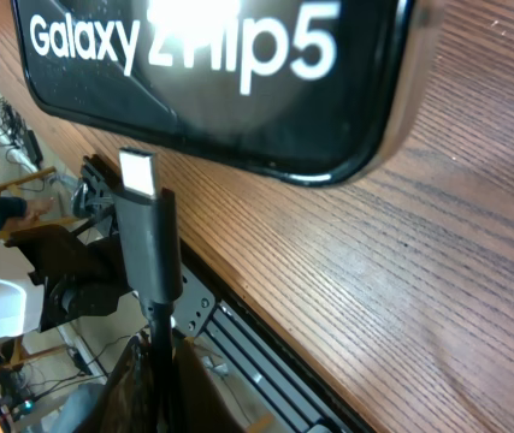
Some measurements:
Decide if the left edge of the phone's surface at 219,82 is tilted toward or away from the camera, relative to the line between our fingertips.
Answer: Away from the camera.
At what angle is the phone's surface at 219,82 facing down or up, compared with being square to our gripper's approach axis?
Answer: 0°.
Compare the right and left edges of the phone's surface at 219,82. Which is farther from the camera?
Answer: The left edge.
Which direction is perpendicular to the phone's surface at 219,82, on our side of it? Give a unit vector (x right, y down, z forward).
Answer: (-0.51, 0.31, -0.80)
